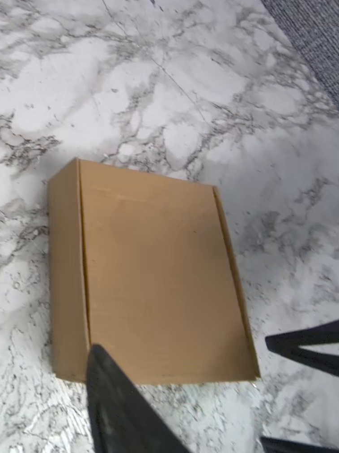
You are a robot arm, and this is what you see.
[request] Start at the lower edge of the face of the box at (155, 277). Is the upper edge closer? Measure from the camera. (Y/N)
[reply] N
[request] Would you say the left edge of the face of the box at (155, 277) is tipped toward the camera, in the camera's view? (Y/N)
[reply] Y
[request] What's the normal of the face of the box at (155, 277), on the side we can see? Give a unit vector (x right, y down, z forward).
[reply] [0.70, -0.25, -0.67]
